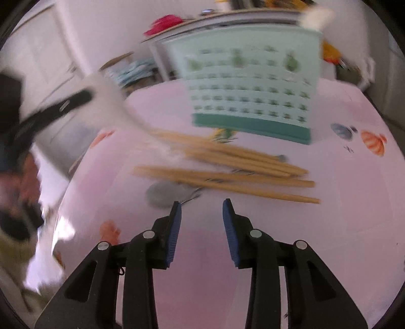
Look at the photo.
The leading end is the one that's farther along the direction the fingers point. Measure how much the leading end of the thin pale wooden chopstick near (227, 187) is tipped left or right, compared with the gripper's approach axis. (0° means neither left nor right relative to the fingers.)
64° left.
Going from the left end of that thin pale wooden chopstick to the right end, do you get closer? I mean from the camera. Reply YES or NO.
YES
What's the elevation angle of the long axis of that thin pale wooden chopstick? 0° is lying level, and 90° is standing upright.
0°.
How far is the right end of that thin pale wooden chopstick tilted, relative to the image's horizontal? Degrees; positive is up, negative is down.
-10
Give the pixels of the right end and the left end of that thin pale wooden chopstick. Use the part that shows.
(320, 201) and (134, 169)
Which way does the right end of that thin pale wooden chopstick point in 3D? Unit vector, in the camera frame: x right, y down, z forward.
x=0.91, y=0.12, z=-0.40
